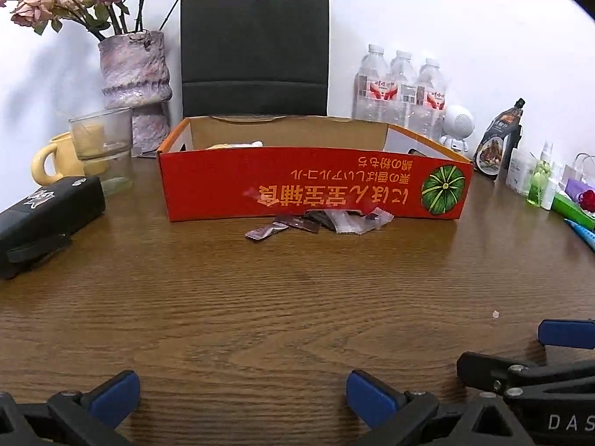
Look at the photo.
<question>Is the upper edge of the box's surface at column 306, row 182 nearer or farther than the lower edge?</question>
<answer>nearer</answer>
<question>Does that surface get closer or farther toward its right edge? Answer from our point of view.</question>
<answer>farther</answer>
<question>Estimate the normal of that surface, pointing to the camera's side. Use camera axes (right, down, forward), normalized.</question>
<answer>x=0.18, y=0.50, z=-0.85</answer>
